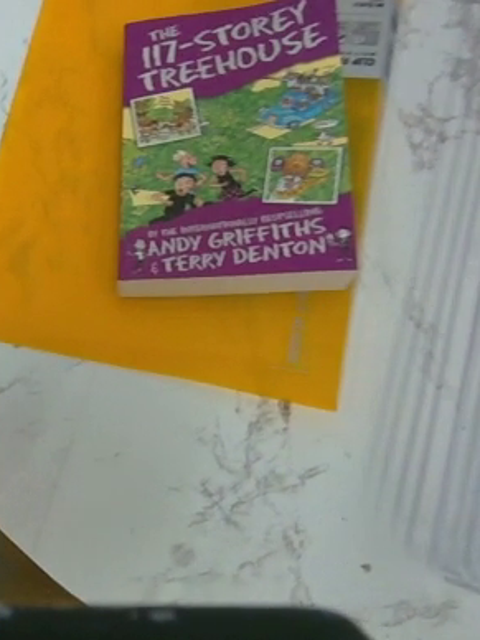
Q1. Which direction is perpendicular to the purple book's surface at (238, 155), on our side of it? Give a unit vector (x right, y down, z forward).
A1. (0.08, -0.39, -0.92)

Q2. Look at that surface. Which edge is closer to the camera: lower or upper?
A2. Lower

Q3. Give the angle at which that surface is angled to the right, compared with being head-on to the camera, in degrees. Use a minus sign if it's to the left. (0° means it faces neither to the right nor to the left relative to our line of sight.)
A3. 4

